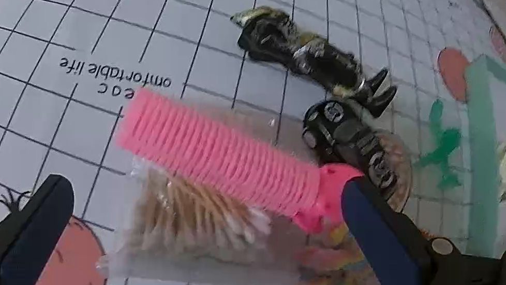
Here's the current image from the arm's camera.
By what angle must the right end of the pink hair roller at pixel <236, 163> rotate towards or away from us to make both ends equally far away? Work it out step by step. Ends: right <348, 210>; left <126, 110>
Axis, left to right (right, down, forward): (0.86, 0.41, 0.32)
Result: Turn it towards us by 20 degrees
